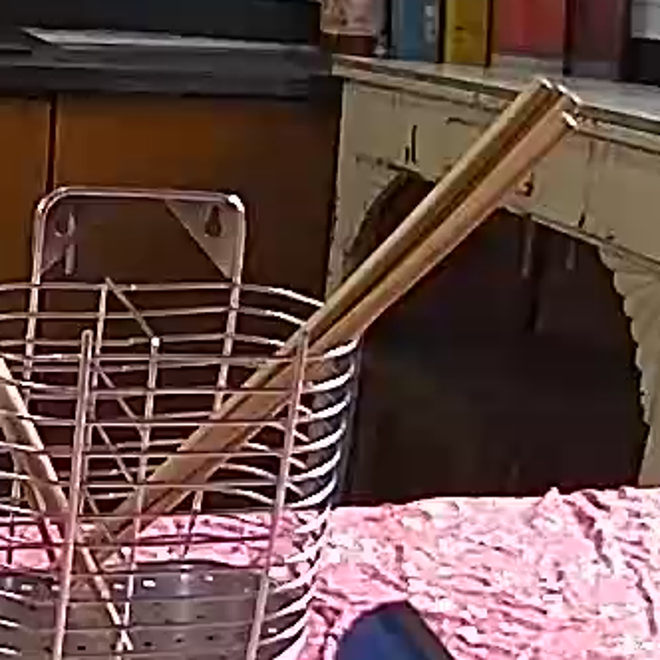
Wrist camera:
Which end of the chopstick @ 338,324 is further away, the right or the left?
Left.
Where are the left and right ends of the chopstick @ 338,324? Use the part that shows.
98,548 and 562,88
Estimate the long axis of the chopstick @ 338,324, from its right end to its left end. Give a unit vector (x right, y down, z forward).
x=-0.71, y=0.68, z=0.19
